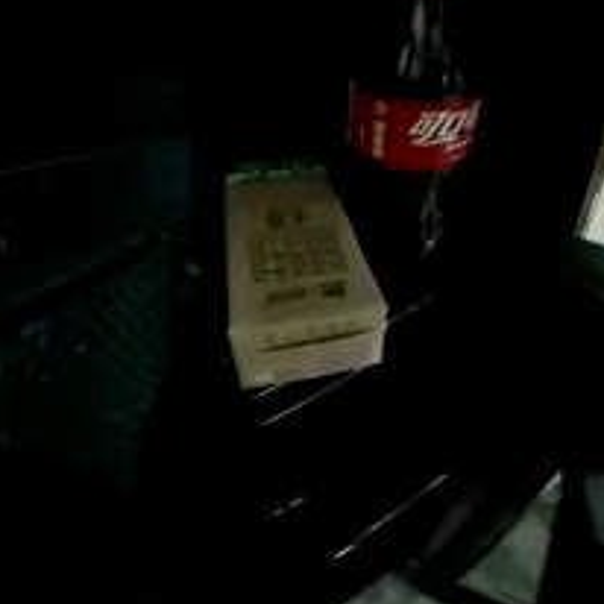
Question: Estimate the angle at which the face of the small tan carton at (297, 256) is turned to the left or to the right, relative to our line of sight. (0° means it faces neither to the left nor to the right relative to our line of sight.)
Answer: Left by 3°

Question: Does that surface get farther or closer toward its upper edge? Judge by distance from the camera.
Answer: Farther

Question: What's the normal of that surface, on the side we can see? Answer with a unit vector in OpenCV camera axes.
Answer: (-0.03, -0.62, -0.78)

